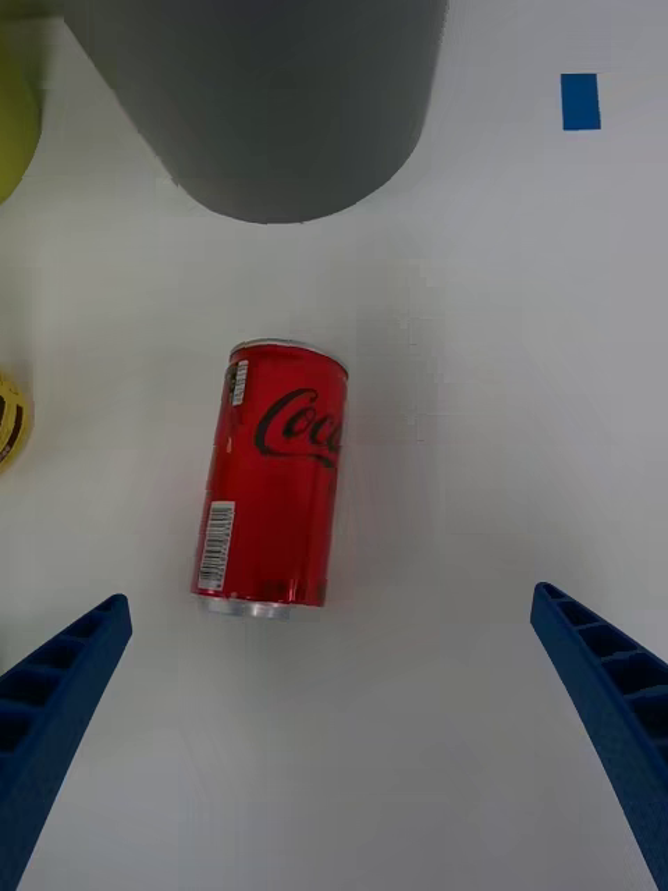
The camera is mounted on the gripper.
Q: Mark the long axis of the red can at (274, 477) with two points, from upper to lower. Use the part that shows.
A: (291, 342) and (257, 616)
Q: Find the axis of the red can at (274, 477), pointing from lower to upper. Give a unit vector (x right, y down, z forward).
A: [0.10, -0.97, 0.24]
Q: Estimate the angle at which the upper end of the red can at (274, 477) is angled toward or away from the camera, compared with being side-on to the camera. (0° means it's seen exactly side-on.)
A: Away by 10 degrees
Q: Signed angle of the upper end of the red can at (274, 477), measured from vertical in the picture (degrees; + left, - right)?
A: -7
